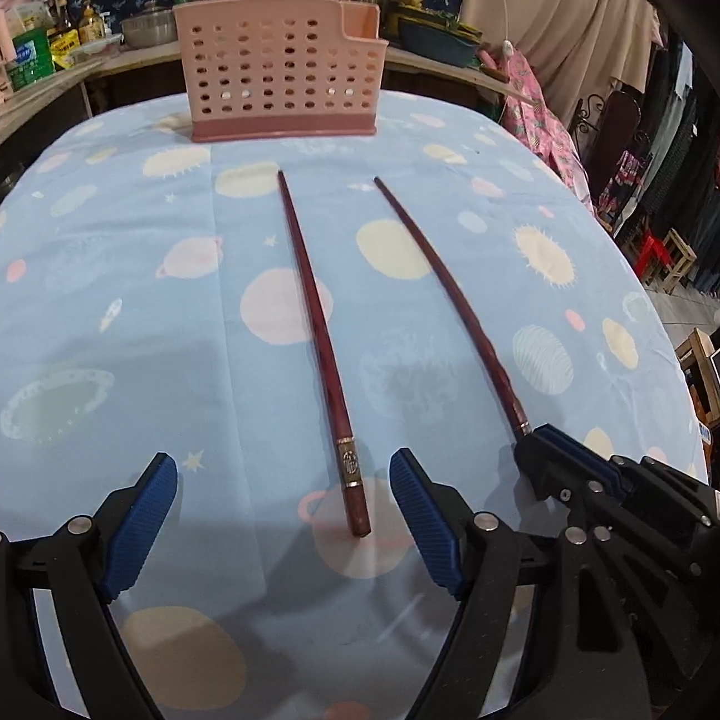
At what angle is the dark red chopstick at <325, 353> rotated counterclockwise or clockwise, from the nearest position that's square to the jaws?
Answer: 10° counterclockwise
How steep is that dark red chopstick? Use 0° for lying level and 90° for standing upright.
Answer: 0°
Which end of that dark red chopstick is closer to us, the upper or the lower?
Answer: Lower
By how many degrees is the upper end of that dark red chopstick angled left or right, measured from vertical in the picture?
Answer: 13° left
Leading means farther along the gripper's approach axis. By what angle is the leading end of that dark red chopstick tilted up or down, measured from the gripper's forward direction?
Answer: 45° up
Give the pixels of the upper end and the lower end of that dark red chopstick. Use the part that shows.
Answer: <279, 171> and <361, 537>
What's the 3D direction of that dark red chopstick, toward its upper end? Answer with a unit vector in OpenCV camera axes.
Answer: [-0.24, -0.86, 0.44]
